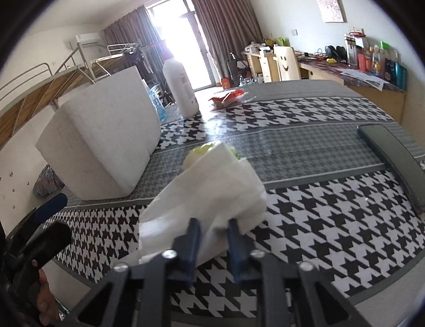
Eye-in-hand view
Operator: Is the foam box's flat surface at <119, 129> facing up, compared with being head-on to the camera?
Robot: Yes
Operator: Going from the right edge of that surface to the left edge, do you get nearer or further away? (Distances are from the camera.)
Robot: Nearer
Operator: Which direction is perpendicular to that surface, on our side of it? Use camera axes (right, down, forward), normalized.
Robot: [0.96, -0.12, -0.25]
